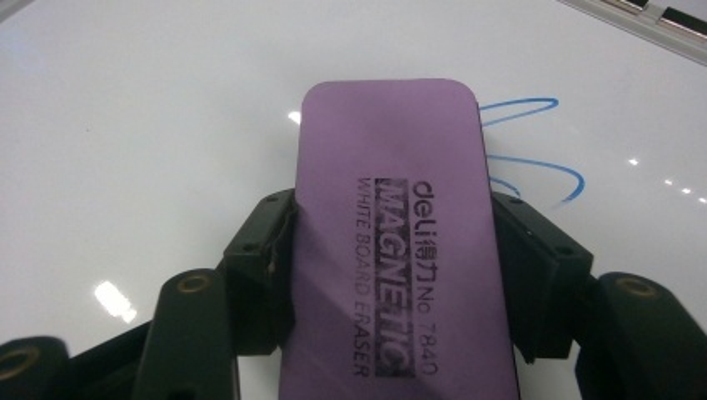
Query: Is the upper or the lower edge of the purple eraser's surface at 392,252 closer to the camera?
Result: The lower edge.
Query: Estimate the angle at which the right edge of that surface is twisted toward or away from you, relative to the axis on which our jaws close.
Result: 4° toward me.
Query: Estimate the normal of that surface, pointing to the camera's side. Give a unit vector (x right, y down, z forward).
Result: (-0.05, -0.29, -0.96)
